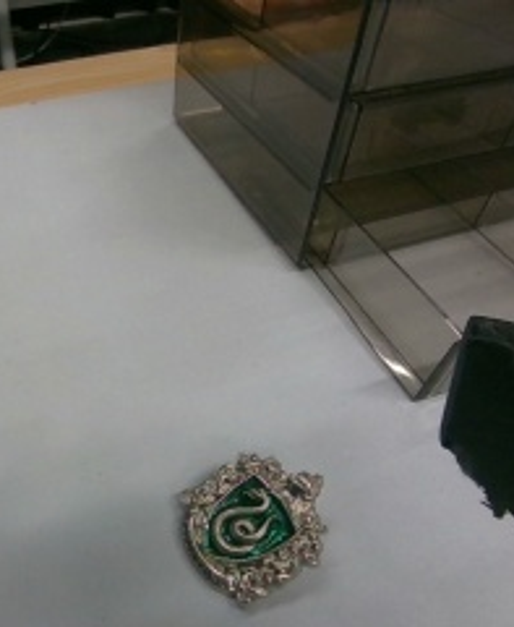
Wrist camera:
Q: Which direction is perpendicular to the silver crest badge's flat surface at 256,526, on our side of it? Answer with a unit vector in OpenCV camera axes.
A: (-0.08, -0.53, -0.85)
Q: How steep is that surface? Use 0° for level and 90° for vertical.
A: 17°
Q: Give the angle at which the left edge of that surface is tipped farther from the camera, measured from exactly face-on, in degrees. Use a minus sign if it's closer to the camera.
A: 4
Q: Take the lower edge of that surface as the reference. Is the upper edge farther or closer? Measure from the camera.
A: farther
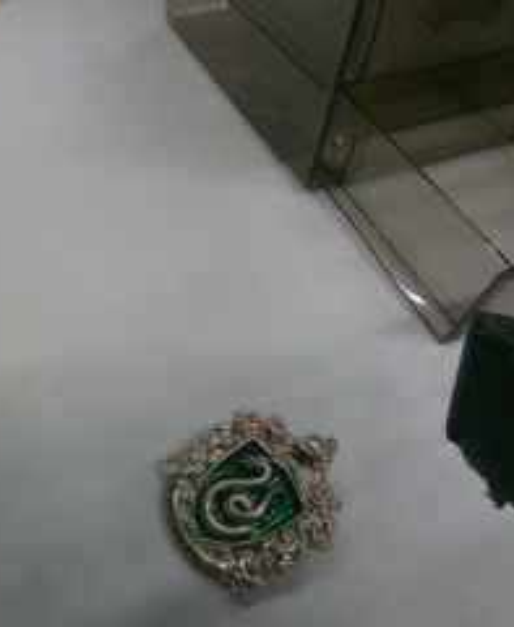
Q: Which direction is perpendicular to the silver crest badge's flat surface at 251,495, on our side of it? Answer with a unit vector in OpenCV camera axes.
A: (-0.06, -0.44, -0.90)
